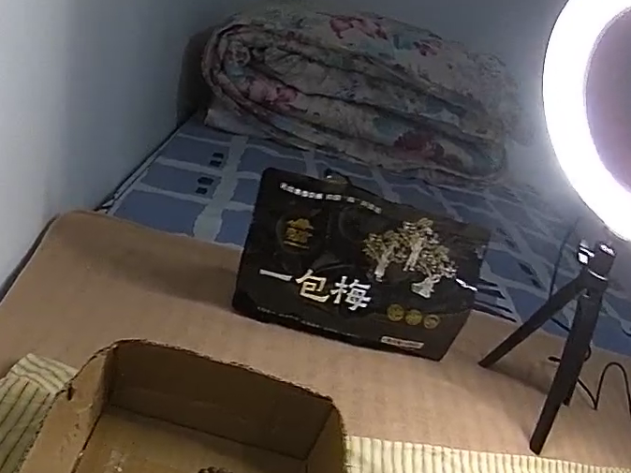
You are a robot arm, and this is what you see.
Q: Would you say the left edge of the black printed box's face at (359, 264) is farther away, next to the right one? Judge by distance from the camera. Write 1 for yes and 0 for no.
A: 0
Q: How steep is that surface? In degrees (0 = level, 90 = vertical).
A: 79 degrees
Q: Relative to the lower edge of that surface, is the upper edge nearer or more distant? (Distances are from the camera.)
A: nearer
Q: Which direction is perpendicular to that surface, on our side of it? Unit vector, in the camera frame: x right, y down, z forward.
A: x=0.08, y=0.21, z=-0.97
